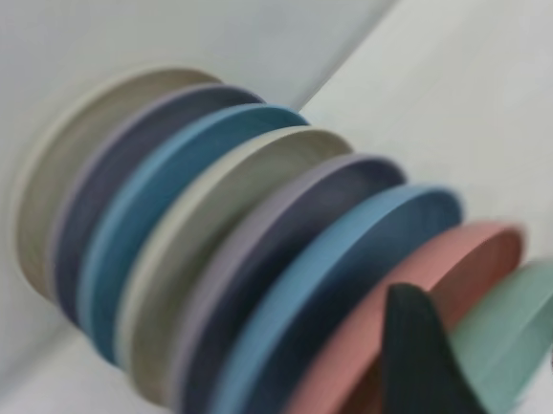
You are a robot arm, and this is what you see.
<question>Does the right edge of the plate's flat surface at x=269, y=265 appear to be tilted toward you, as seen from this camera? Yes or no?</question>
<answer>no</answer>
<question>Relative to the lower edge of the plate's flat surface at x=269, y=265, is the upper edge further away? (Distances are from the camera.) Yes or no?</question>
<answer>no</answer>
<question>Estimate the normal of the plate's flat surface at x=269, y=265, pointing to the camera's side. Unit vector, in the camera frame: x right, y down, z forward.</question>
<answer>x=0.63, y=0.47, z=-0.61</answer>
